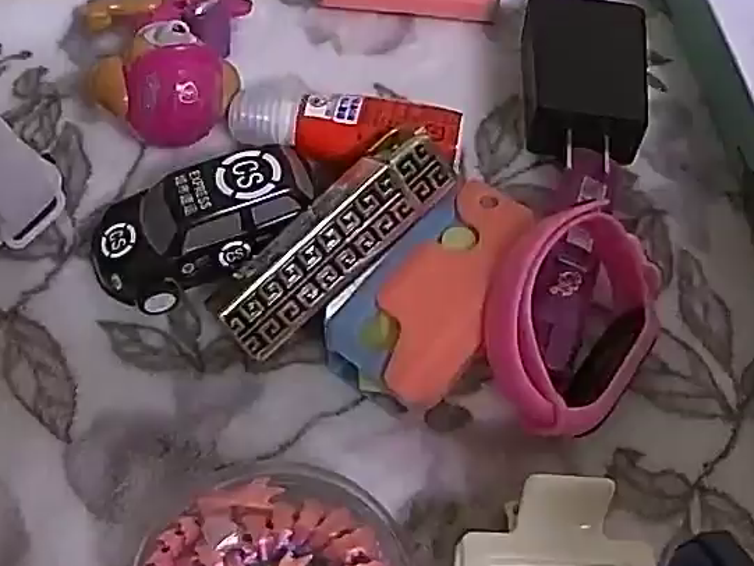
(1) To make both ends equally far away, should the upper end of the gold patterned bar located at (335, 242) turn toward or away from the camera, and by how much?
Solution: Turn it toward the camera by 9 degrees.
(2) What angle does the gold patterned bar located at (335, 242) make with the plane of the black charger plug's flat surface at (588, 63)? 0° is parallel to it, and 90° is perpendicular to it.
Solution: 7 degrees.
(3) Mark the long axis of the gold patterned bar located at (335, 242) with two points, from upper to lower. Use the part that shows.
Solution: (435, 141) and (234, 344)
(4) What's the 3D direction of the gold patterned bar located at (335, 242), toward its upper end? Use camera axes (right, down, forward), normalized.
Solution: [0.69, -0.71, 0.16]
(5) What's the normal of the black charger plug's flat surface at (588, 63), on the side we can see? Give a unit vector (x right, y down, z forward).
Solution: [-0.01, -0.38, -0.93]
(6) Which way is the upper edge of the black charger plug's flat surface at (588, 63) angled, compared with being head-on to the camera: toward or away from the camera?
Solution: Away.
